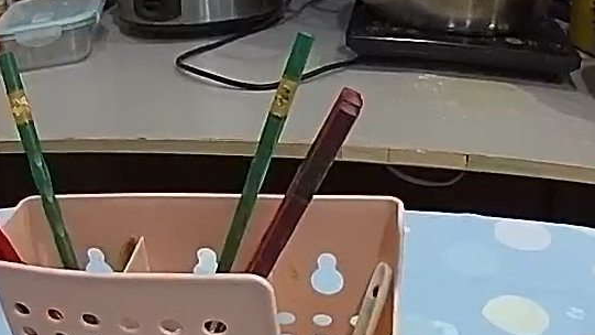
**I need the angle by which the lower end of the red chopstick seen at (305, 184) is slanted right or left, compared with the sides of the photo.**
29 deg left.

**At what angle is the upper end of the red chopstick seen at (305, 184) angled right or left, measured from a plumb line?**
26 deg right.

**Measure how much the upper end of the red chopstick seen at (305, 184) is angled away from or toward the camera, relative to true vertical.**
7 deg toward.

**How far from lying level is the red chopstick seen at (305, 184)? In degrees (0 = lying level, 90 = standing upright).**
63 deg.

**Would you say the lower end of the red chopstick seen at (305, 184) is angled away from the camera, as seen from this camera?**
Yes.

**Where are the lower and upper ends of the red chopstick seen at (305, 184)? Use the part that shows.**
(253, 278) and (357, 91)

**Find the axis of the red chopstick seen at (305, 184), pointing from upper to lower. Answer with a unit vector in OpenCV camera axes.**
x=-0.41, y=0.76, z=0.50

